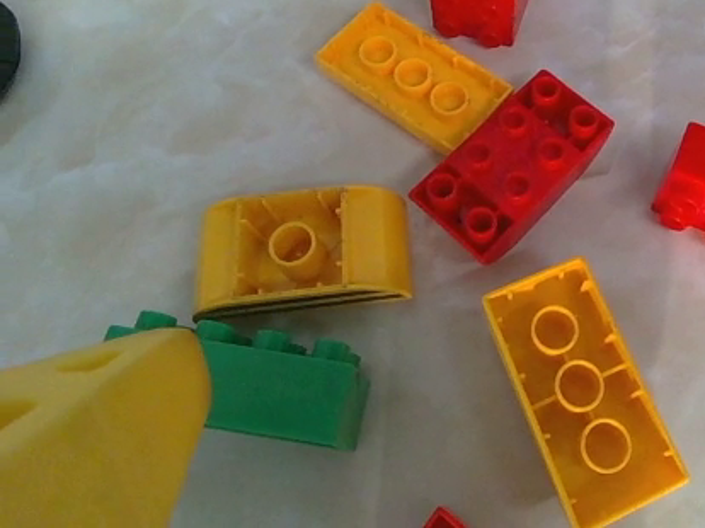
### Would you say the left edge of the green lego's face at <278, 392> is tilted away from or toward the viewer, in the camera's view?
away from the viewer

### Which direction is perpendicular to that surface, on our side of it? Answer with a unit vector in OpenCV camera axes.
x=-0.19, y=-0.23, z=-0.95

